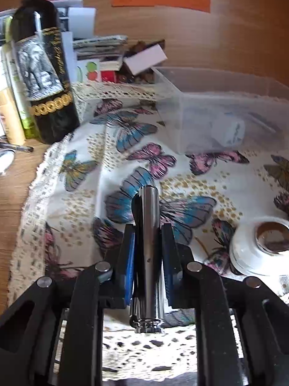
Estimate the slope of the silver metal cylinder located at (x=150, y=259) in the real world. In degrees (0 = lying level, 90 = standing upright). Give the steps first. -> Ends: lower (x=149, y=332); upper (x=150, y=185)
Axis, upper to lower (right, down, forward): (-0.02, 0.78, -0.62)
Up: (-0.02, -0.66, -0.75)
Result: 3°.
